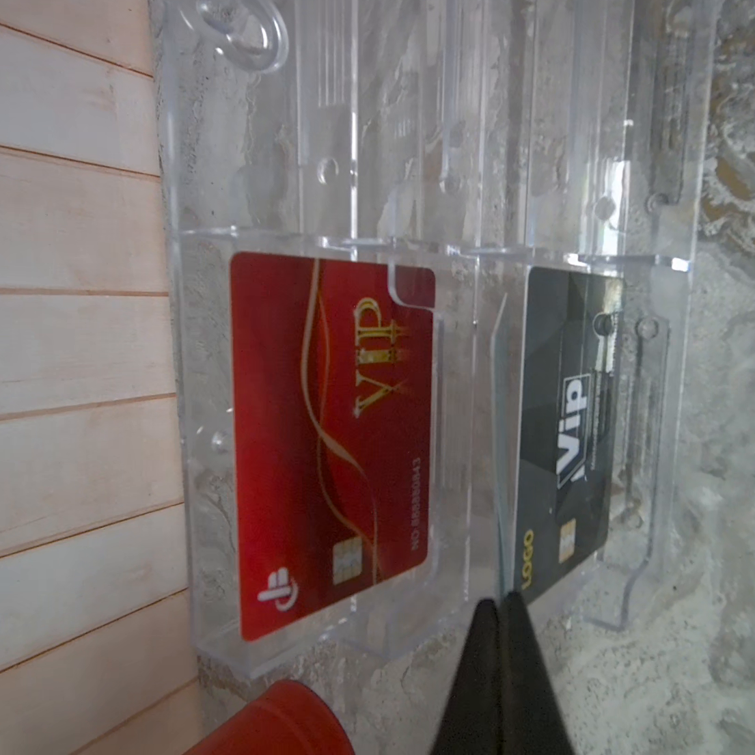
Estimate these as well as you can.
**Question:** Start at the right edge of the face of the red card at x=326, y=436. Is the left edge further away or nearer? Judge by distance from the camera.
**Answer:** Nearer.

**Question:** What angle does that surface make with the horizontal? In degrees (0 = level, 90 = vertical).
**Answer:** 78 degrees.

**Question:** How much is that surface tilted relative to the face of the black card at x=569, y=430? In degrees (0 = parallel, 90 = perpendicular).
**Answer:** 4 degrees.

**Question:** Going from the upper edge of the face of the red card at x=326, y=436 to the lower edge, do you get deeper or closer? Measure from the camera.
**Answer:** Deeper.

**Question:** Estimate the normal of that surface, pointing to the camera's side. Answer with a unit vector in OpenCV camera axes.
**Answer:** (0.56, 0.13, -0.82)

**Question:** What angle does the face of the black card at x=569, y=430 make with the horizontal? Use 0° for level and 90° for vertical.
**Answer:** 82 degrees.

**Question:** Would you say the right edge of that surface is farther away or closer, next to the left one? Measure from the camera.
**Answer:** Farther away.

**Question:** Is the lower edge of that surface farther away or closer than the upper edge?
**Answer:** Farther away.

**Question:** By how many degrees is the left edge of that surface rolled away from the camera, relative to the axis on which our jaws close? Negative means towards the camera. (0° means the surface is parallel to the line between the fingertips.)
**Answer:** -53

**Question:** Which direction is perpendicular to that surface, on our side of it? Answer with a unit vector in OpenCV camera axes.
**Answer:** (0.61, 0.14, -0.78)

